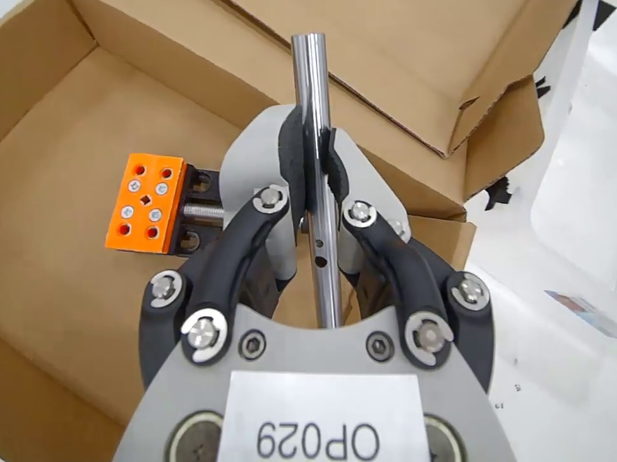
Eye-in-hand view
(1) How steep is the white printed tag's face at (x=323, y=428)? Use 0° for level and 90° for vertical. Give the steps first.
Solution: Normal (right, down, forward): (-0.04, -0.57, -0.82)
Up: (0.15, -0.06, -0.99)
Result: 33°.
